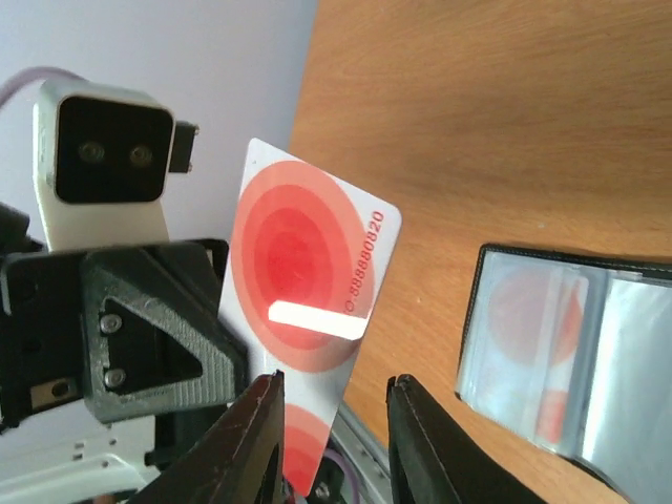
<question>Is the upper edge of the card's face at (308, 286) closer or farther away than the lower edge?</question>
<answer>closer</answer>
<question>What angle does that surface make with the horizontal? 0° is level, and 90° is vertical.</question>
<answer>23 deg</answer>
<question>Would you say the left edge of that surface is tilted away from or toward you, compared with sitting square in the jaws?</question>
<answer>away</answer>
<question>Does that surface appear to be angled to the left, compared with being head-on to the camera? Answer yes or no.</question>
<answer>yes</answer>
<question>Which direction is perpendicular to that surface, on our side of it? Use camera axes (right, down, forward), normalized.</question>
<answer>x=-0.66, y=0.11, z=-0.74</answer>
